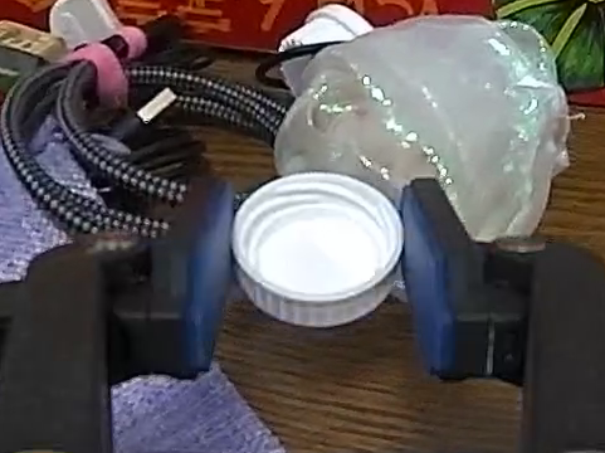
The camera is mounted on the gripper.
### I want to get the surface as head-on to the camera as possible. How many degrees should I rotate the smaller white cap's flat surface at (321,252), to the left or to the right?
turn it left by 2°

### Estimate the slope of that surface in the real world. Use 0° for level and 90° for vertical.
23°

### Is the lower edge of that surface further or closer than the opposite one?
closer

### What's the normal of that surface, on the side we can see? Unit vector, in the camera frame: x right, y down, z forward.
[0.01, -0.48, -0.88]

